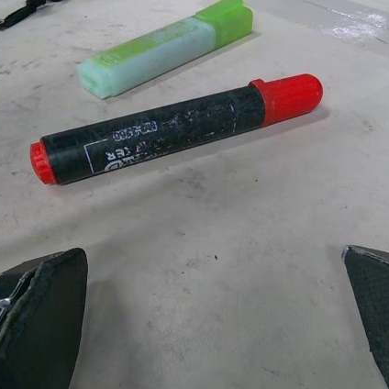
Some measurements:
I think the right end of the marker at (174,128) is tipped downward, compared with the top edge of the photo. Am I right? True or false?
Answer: false
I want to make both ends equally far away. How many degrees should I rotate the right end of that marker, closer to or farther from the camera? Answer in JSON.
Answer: {"turn": "closer", "degrees": 21}
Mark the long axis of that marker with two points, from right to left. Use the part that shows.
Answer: (322,88) and (33,168)
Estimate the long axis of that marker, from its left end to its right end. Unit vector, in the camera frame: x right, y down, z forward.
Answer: [0.90, -0.30, 0.31]
